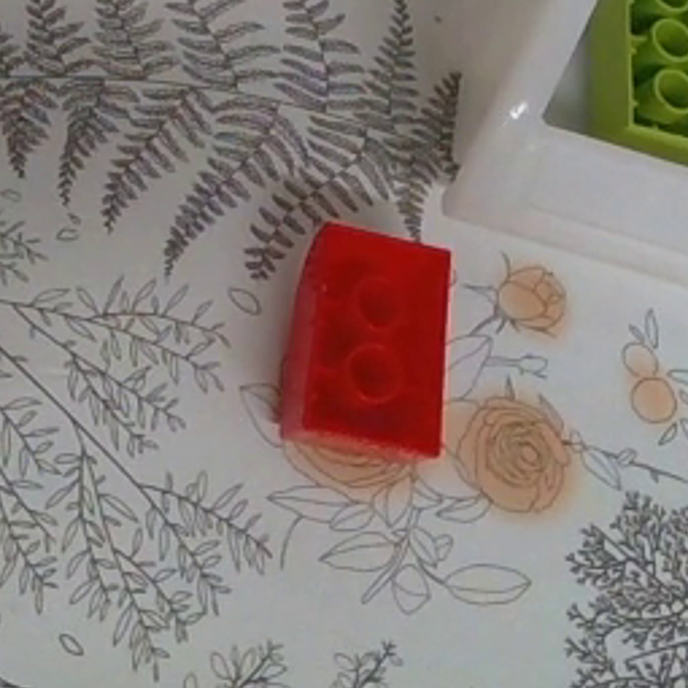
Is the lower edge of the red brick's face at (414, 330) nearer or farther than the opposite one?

nearer

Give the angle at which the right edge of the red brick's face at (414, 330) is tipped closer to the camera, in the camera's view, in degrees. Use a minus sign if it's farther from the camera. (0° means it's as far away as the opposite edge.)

-16

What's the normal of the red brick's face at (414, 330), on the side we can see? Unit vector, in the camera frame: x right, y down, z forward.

x=0.21, y=-0.15, z=-0.97

